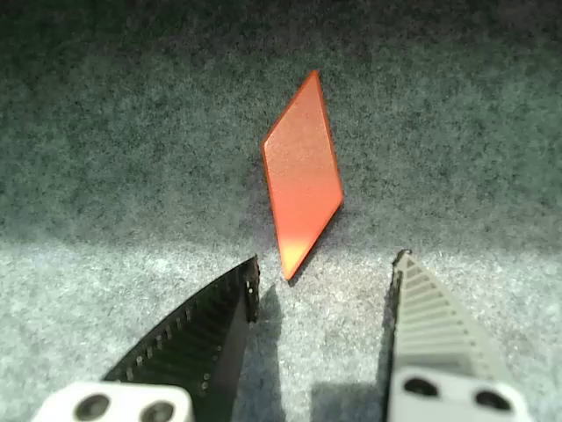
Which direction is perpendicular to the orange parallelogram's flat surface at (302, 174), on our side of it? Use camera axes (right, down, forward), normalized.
(-0.07, -0.08, -0.99)
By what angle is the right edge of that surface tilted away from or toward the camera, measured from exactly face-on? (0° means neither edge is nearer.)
1 degree toward
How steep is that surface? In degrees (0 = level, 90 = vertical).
3 degrees
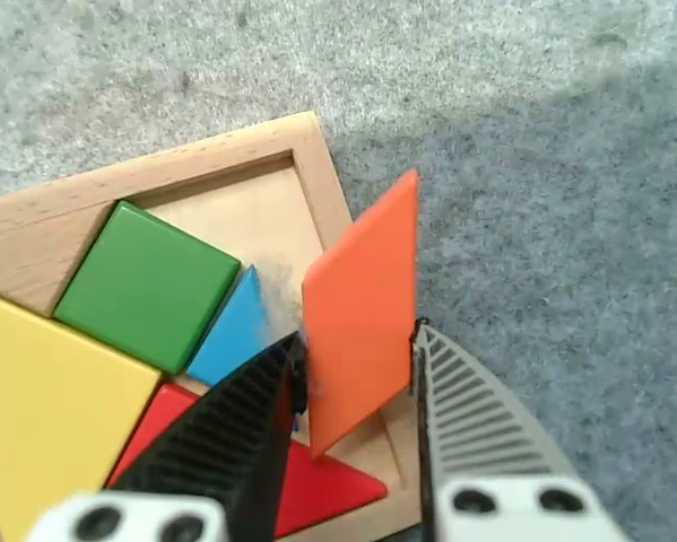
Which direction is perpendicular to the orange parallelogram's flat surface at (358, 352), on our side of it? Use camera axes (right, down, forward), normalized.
(-0.42, 0.09, -0.90)
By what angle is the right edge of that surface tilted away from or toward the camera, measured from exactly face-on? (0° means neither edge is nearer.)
23 degrees toward
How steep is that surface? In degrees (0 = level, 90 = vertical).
33 degrees
